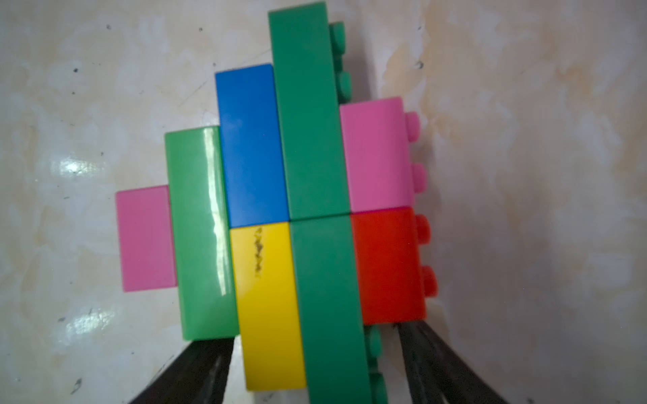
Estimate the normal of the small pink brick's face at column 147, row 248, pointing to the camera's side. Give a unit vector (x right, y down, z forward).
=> (-0.05, 0.01, -1.00)
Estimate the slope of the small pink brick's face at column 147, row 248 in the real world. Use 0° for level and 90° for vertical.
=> 1°
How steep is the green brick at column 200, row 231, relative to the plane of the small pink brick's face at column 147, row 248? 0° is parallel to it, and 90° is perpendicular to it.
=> 1°
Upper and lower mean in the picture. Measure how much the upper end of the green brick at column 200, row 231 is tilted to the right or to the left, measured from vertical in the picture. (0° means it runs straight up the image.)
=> left by 4°
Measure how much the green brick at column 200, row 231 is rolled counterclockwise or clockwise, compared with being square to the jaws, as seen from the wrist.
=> CCW by 7°
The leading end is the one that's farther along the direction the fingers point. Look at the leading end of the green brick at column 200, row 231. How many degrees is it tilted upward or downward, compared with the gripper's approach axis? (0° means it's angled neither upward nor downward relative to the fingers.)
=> up by 62°
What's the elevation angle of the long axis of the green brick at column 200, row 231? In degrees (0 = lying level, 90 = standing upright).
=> 0°
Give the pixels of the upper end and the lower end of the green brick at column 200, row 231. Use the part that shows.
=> column 193, row 125 and column 209, row 344
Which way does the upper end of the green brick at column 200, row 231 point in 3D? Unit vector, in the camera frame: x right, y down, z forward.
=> (-0.09, -1.00, 0.01)
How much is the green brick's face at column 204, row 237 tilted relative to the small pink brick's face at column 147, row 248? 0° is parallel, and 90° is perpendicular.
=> 1°
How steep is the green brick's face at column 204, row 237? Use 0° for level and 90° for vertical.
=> 0°
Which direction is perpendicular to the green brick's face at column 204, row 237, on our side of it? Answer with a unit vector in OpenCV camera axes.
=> (-0.03, 0.00, -1.00)
